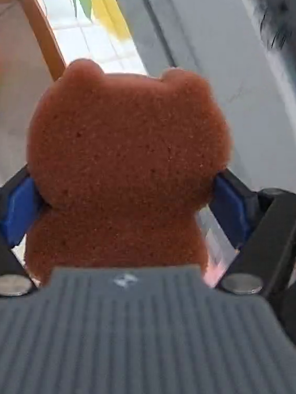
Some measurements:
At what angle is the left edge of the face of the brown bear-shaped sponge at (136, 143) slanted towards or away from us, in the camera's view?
7° towards us

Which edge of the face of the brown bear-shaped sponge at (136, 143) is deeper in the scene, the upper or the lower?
the lower edge

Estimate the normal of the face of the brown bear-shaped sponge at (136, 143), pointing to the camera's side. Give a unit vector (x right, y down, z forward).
(0.15, 0.34, -0.93)

